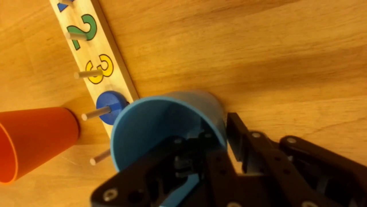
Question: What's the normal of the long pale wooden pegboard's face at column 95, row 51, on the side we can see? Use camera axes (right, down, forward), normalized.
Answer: (-0.38, 0.19, -0.90)

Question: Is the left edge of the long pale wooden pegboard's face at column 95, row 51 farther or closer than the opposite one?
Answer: Farther

